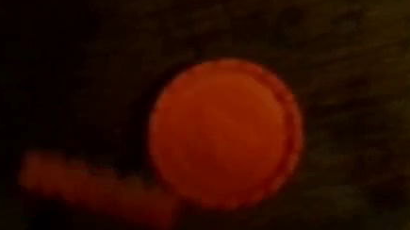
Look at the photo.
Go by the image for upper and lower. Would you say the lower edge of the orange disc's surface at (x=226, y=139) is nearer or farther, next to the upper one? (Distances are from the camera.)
farther
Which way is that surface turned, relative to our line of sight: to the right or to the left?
right
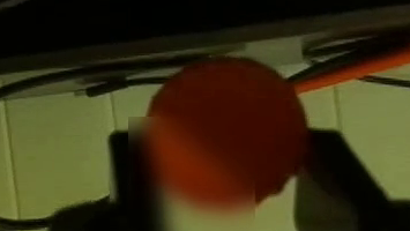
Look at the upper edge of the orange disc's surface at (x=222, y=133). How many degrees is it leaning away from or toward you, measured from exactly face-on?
away by 8°
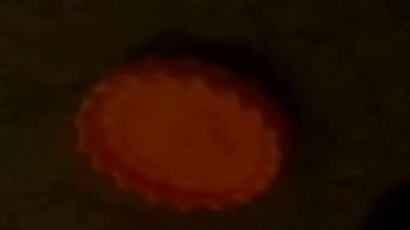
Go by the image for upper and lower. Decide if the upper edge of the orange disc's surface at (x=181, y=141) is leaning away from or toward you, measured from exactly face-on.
toward
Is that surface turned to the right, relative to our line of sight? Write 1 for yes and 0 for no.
0
